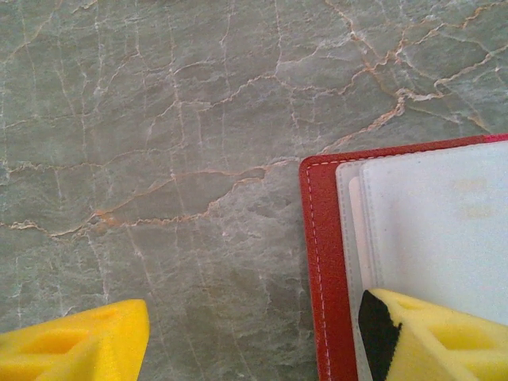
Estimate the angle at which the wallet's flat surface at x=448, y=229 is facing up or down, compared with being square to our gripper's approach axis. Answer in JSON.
{"direction": "up", "degrees": 32}

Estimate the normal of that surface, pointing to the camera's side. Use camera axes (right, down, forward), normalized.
[-0.37, -0.10, -0.92]

